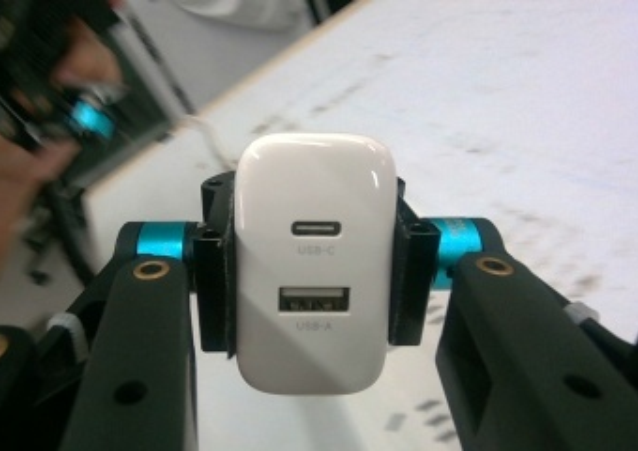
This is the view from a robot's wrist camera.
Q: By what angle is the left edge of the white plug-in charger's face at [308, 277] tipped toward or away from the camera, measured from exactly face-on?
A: 1° toward
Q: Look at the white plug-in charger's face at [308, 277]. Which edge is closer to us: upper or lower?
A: upper
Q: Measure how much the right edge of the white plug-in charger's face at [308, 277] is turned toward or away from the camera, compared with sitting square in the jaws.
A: 5° toward
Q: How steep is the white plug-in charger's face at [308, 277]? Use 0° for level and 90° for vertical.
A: 59°
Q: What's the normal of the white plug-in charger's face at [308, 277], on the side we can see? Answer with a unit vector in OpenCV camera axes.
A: (0.04, 0.15, -0.99)
